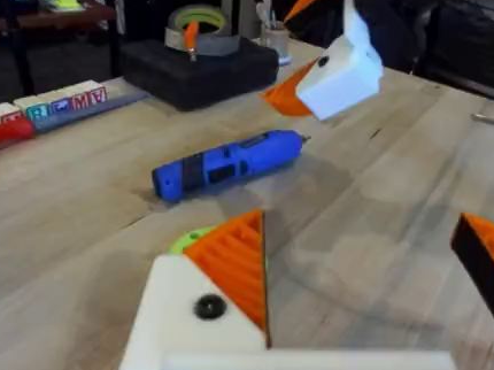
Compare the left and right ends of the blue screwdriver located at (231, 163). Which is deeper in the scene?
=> right
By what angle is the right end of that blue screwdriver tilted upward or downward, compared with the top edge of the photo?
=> 18° up
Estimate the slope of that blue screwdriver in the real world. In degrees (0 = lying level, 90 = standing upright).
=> 4°
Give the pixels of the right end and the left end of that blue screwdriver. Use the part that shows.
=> (308, 137) and (154, 188)
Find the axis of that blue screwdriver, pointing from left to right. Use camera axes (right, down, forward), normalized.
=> (0.84, -0.31, 0.46)
